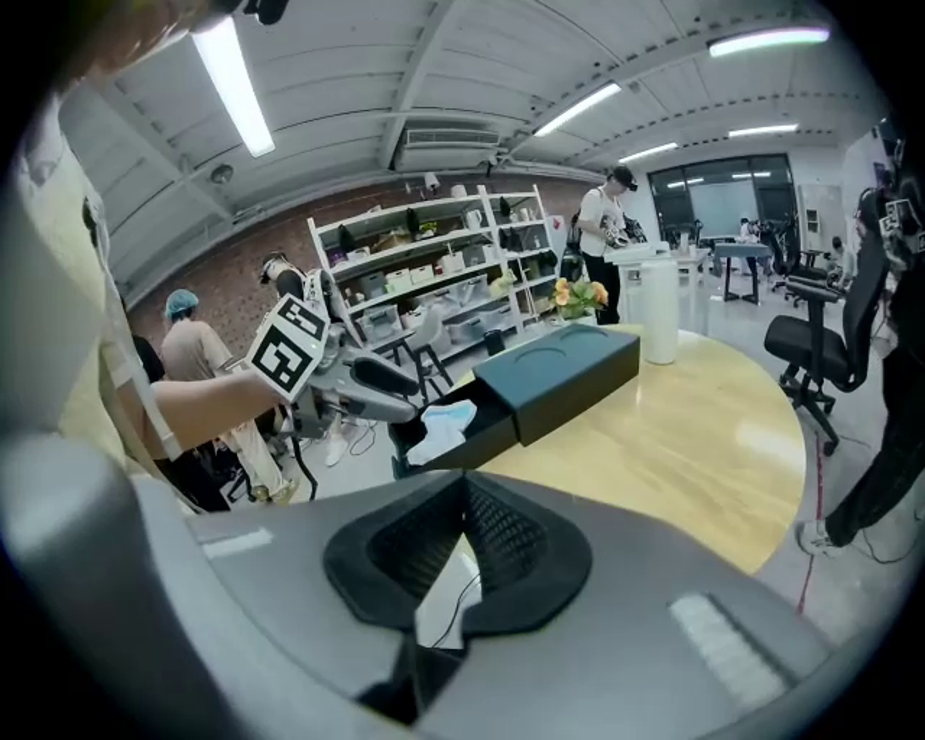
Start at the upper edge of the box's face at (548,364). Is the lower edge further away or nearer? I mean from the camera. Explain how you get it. Normal (right, down, forward): (-0.30, -0.87, -0.40)
Result: Nearer
